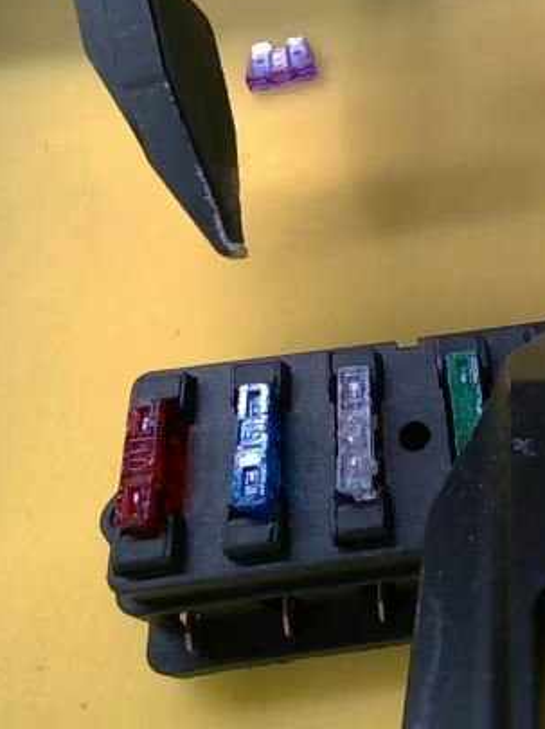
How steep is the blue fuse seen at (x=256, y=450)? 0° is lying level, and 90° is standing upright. 7°
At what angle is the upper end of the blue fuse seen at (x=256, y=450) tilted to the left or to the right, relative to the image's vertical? 1° right
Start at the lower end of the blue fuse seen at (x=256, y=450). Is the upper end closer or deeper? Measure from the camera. deeper
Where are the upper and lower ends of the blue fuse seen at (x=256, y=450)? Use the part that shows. (x=257, y=383) and (x=255, y=520)
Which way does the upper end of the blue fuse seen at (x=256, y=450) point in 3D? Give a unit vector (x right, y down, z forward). [-0.01, -0.82, 0.57]
